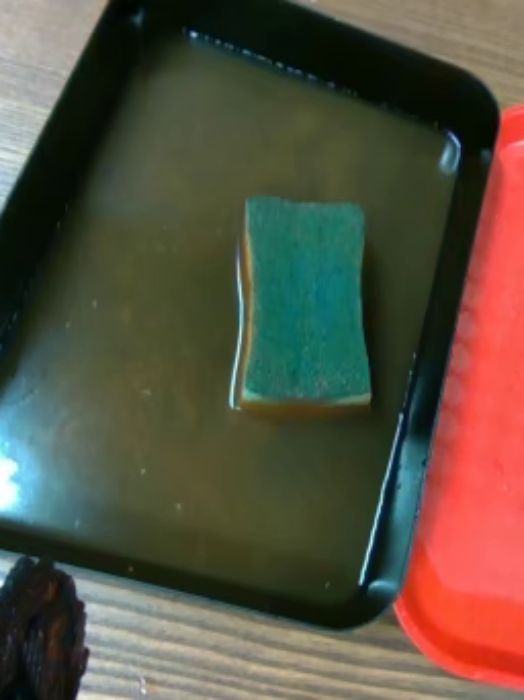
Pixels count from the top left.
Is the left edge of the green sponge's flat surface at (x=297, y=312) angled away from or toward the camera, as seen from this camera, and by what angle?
Toward by 6 deg
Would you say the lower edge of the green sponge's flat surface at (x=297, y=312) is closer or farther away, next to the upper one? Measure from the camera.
Closer
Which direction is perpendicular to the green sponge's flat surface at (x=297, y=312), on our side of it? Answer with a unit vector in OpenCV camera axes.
x=0.05, y=-0.30, z=-0.95
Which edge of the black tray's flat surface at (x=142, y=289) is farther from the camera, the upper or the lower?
Upper
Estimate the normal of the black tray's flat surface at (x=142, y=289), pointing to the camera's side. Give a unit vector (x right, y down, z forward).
x=0.06, y=-0.31, z=-0.95
